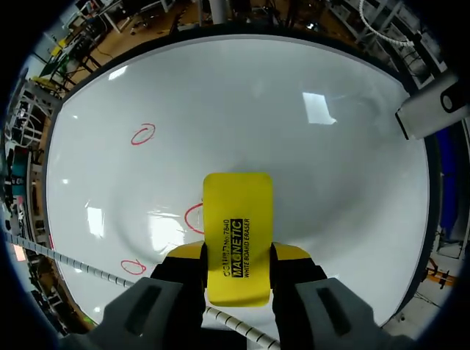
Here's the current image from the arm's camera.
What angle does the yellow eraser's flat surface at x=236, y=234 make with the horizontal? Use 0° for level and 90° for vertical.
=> 6°
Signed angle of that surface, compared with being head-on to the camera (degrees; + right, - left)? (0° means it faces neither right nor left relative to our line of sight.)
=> -1
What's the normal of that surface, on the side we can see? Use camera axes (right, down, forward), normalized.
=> [-0.03, -0.19, -0.98]
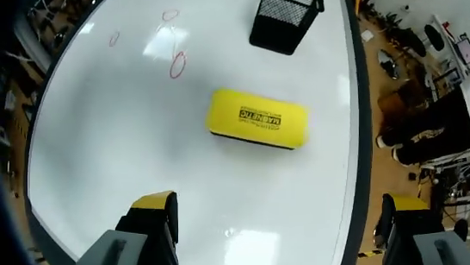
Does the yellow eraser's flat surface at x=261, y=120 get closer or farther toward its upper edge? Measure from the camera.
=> farther
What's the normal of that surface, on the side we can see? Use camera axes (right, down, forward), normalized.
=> [0.03, -0.20, -0.98]
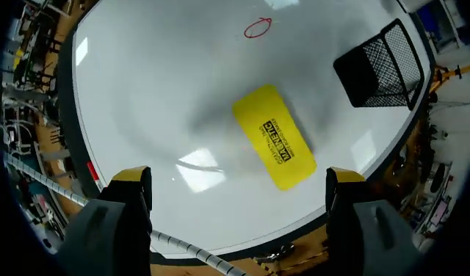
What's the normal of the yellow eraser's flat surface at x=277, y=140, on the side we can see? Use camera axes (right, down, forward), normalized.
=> [-0.09, 0.16, -0.98]
